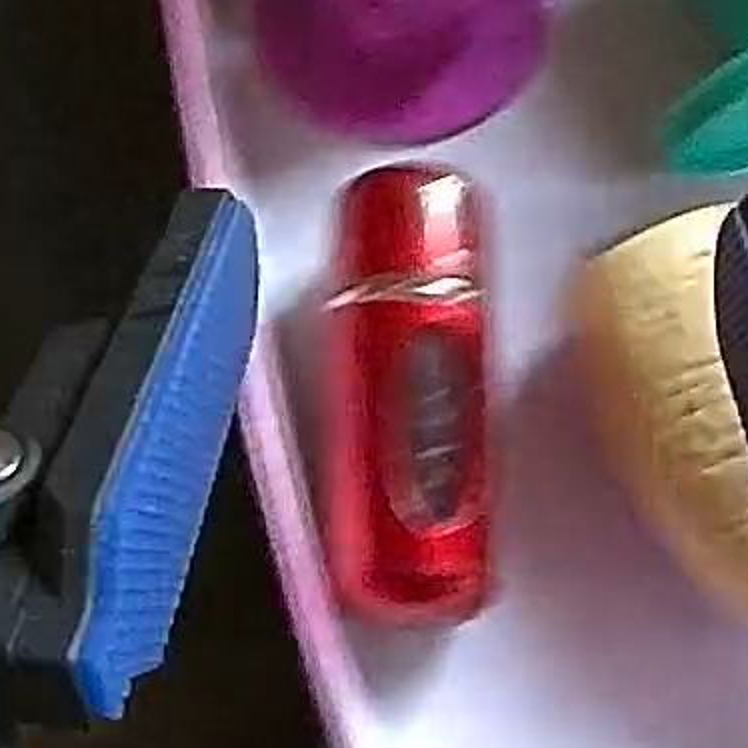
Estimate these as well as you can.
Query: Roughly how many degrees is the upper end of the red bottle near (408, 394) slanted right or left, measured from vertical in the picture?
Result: 0°
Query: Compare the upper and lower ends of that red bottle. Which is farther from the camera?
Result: upper
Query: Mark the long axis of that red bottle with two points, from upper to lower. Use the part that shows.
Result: (408, 164) and (410, 622)
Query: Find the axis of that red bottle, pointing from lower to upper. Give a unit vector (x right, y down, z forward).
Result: x=0.01, y=-0.95, z=0.32
